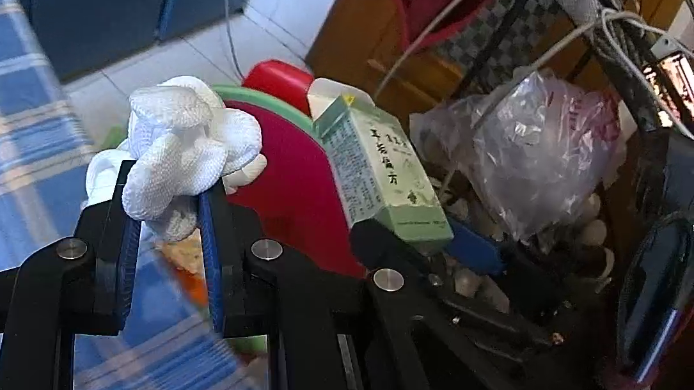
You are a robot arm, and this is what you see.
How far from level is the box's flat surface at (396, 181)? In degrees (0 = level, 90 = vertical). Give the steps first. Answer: Normal (right, down, forward): [0.67, -0.47, -0.57]
Up: [0.52, -0.48, -0.71]
Result: 12 degrees
